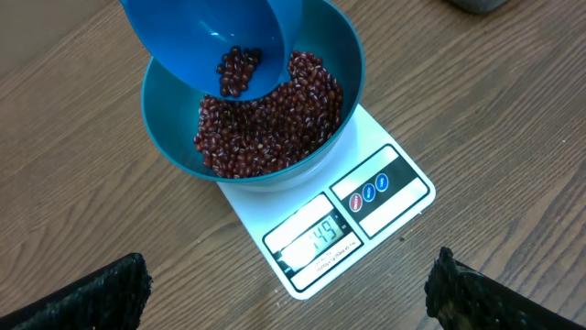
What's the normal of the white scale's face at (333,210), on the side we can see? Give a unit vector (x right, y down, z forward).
[-0.11, -0.27, -0.96]
